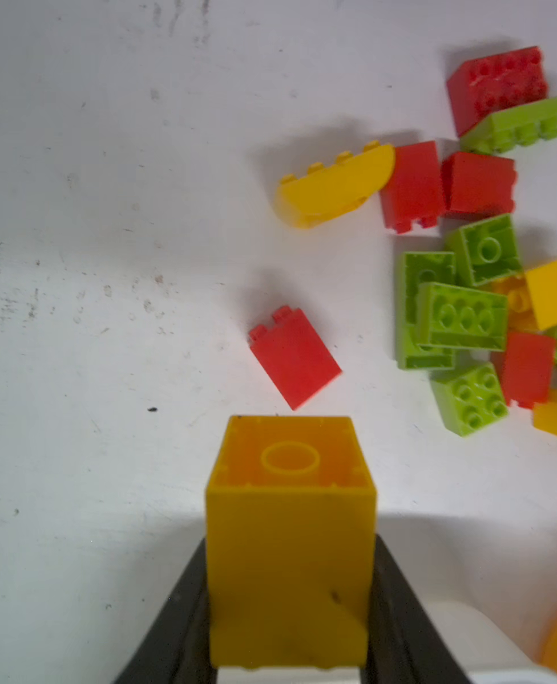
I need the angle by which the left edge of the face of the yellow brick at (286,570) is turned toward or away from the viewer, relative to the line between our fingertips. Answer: 0°
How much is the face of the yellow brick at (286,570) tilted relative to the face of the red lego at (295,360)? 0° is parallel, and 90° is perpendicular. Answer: 11°
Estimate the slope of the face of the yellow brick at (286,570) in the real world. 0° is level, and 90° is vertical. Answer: 10°
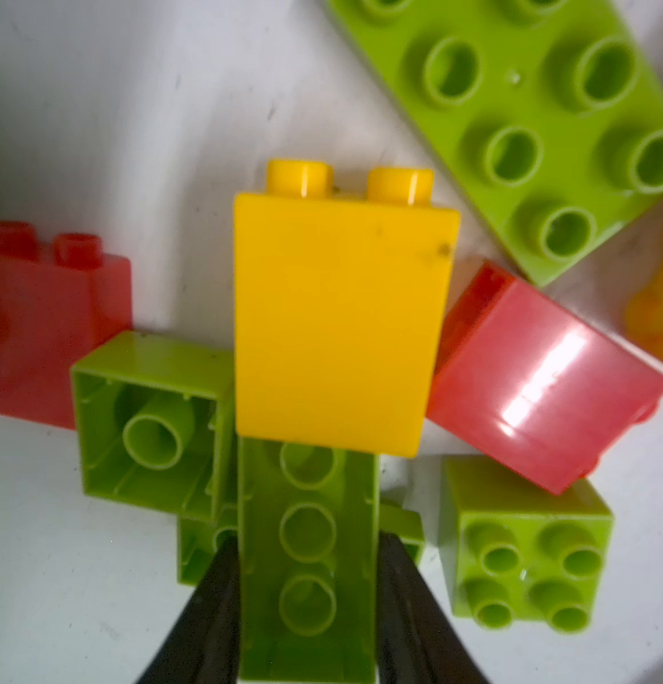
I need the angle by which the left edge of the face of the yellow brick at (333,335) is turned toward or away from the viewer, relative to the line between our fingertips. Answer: away by 7°
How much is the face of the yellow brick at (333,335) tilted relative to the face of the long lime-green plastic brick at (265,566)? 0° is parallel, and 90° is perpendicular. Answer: 15°
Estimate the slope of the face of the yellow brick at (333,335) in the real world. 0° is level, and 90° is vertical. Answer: 2°
